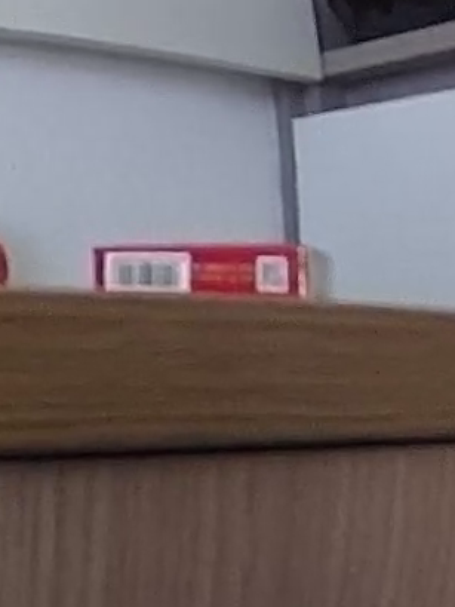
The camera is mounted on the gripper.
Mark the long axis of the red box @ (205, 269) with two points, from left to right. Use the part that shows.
(93, 267) and (315, 272)
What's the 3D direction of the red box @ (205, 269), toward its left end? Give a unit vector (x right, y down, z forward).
x=-0.95, y=-0.02, z=0.32
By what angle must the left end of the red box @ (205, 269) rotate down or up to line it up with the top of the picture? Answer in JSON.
{"turn": "down", "degrees": 1}
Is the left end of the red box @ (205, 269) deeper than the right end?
yes
